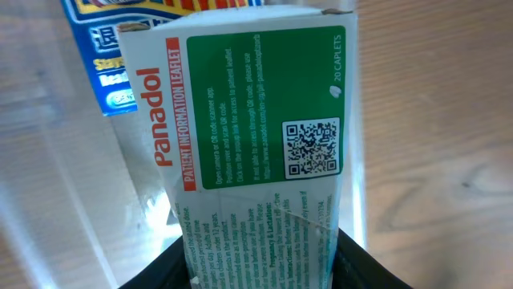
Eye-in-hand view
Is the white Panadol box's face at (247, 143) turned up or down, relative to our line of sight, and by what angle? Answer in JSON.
{"direction": "down", "degrees": 15}
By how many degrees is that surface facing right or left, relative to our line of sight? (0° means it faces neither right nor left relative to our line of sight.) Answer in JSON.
{"direction": "none", "degrees": 0}
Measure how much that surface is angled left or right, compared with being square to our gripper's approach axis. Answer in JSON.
{"direction": "right", "degrees": 3}
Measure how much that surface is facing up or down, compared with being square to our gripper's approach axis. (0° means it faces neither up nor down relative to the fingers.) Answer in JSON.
{"direction": "up", "degrees": 11}
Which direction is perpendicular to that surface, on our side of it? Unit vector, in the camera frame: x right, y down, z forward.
x=0.04, y=0.27, z=-0.96
